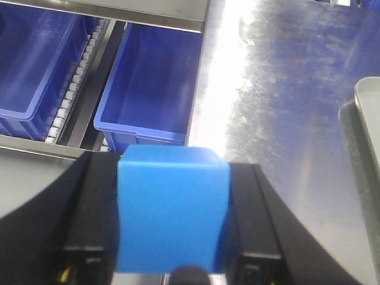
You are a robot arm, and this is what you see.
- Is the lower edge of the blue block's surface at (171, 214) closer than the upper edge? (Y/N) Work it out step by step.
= Normal (right, down, forward): (0.10, 0.38, -0.92)
Result: N
